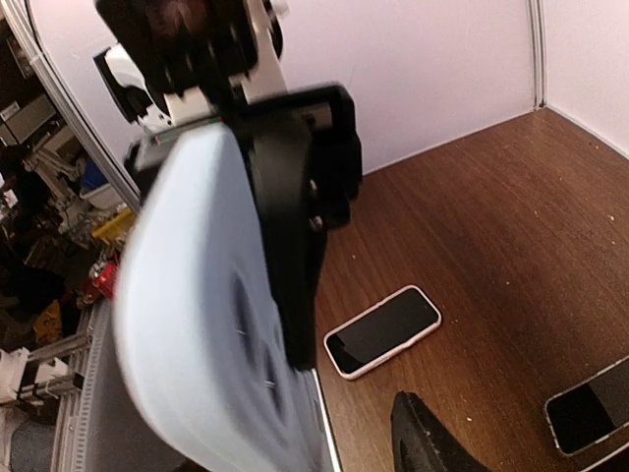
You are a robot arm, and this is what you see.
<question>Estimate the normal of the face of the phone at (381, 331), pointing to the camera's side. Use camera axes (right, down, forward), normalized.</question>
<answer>(-0.34, -0.67, -0.66)</answer>
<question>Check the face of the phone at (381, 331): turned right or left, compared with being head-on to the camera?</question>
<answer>Left.</answer>
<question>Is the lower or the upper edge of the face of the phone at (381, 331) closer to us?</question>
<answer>The lower edge.</answer>
